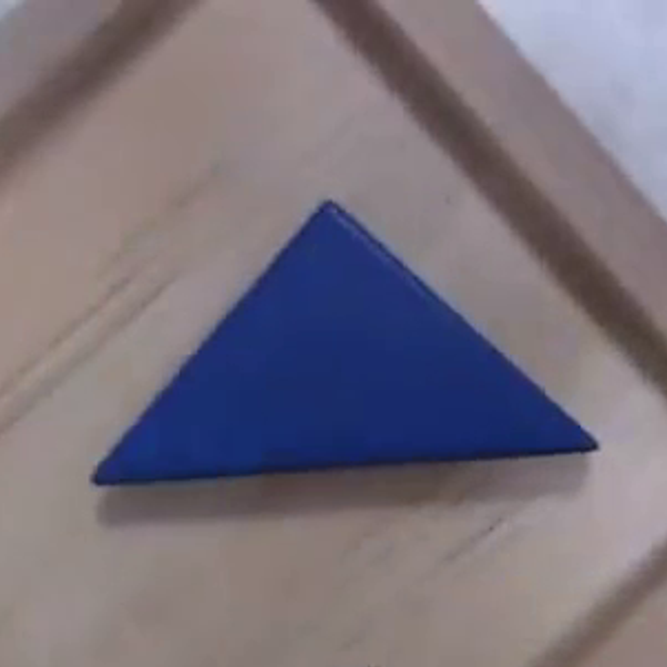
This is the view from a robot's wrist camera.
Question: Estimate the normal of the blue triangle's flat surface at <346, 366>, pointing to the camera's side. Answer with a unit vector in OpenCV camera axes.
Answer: [-0.08, -0.17, -0.98]

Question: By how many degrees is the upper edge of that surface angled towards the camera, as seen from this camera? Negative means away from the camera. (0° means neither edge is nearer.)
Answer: -8

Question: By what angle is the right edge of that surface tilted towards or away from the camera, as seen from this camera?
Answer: Towards by 4°.

